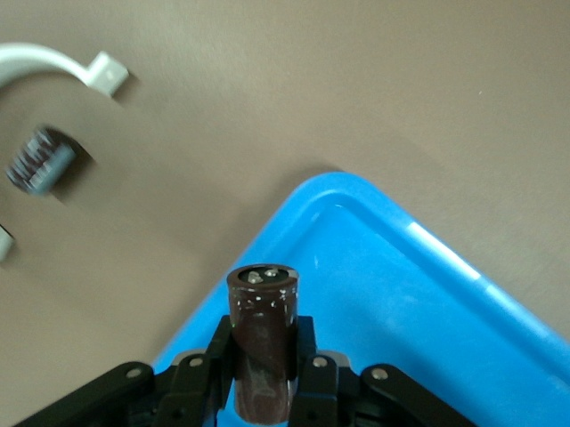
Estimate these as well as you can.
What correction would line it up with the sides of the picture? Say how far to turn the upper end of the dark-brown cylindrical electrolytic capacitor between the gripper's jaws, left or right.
Turn it right by 3 degrees.

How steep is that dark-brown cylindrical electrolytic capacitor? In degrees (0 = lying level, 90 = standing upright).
1 degree.

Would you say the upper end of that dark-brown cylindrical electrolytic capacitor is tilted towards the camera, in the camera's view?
Yes.

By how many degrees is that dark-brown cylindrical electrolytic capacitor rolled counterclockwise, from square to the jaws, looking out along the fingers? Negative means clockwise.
1

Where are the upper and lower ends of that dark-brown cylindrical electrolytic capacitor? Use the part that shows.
x=259, y=265 and x=268, y=425

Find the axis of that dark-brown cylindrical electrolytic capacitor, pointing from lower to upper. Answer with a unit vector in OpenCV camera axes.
(-0.05, -0.99, -0.11)

